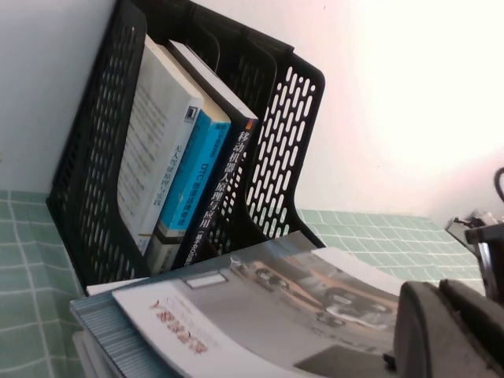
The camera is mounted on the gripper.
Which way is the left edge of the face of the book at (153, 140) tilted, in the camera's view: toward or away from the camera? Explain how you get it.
Normal (right, down, forward): [-0.78, -0.10, -0.61]
Result: away
